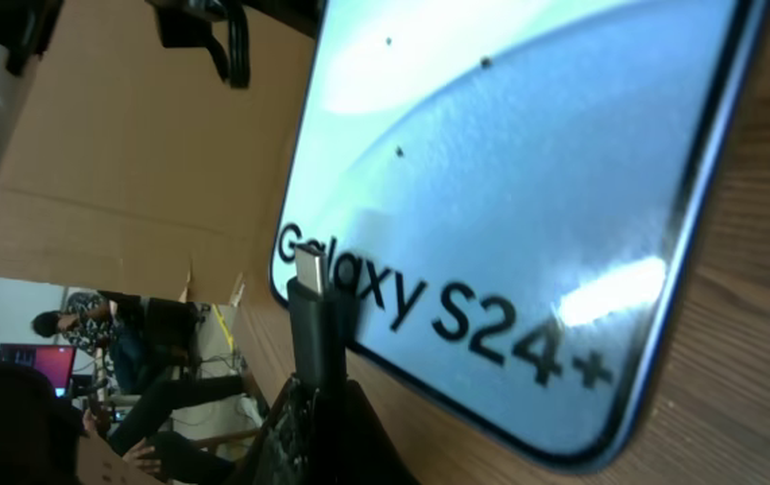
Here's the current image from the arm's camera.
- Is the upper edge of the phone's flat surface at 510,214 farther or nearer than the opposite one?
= Farther.
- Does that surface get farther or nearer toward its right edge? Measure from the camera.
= Nearer.
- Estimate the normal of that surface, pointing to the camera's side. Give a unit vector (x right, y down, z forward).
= [-0.67, -0.08, -0.74]
